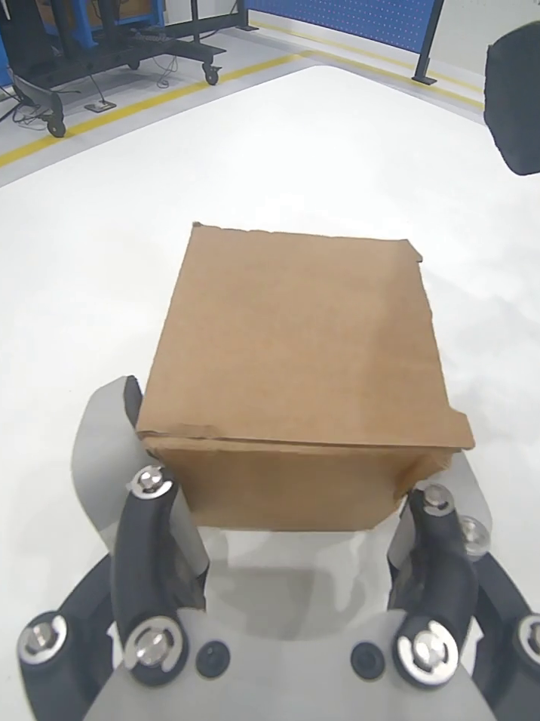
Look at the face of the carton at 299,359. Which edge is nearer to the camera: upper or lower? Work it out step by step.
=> Normal (right, down, forward): (0.01, -0.62, -0.79)
Result: The lower edge.
